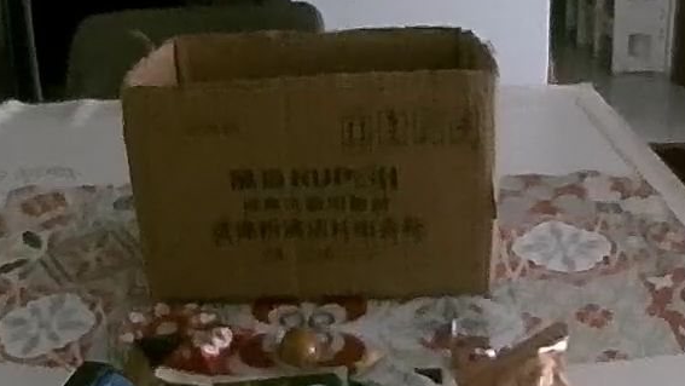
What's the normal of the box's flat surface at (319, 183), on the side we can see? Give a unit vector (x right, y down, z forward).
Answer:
x=-0.03, y=0.41, z=-0.91
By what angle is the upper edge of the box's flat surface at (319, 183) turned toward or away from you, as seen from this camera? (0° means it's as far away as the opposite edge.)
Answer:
Toward by 24 degrees.
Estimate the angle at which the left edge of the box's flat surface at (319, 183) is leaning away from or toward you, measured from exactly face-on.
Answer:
Away by 4 degrees.
